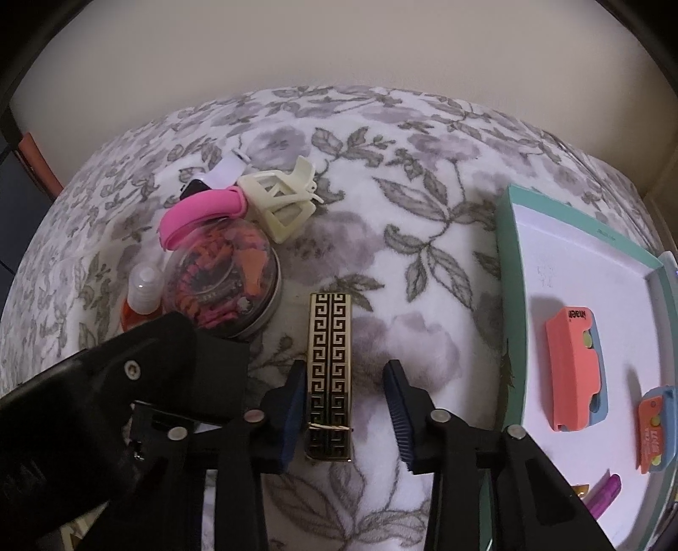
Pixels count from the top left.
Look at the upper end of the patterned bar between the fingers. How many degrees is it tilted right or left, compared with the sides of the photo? 2 degrees right.
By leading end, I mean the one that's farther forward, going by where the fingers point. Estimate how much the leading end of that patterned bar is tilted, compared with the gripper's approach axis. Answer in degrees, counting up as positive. 55
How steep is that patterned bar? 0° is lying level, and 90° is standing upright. 4 degrees.
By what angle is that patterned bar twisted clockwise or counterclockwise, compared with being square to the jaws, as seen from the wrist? 1 degree clockwise.
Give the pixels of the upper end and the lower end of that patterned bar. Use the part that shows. (332, 293) and (327, 460)
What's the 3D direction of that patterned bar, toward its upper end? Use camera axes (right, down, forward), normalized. x=0.03, y=-0.91, z=0.42
